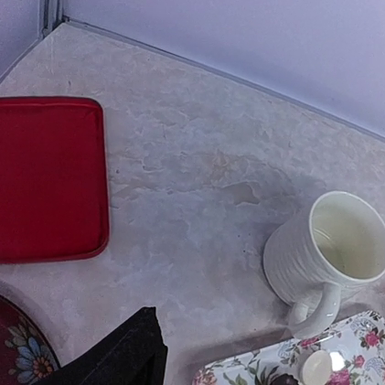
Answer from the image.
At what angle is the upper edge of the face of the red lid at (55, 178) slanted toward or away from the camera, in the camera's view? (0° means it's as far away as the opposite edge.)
Away from the camera by 33 deg
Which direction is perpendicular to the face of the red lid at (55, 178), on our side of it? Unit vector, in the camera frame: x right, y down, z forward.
[0.21, -0.51, -0.83]
